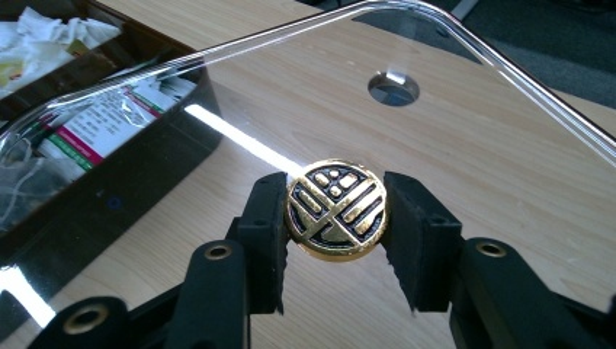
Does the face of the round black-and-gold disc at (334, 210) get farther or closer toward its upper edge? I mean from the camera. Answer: Farther.
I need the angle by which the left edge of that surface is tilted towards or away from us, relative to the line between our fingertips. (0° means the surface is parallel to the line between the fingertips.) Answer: 4 deg away.
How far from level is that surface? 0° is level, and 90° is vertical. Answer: 6 deg.
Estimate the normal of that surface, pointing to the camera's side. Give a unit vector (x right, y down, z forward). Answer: (-0.06, -0.48, -0.88)
